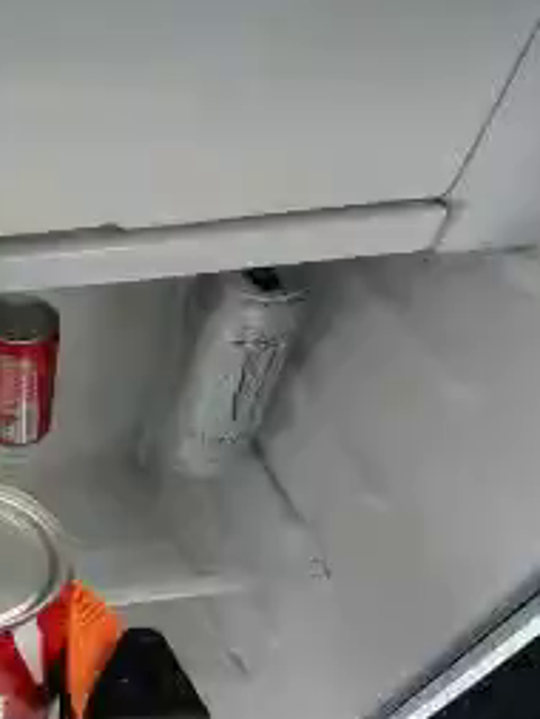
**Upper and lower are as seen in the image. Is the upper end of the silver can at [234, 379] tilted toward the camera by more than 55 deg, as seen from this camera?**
no

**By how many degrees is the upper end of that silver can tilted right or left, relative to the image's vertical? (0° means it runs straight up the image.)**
19 deg right

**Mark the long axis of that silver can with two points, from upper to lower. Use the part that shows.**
[272, 269] and [198, 481]

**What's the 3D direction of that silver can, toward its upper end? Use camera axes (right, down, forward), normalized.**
x=0.26, y=-0.80, z=-0.55

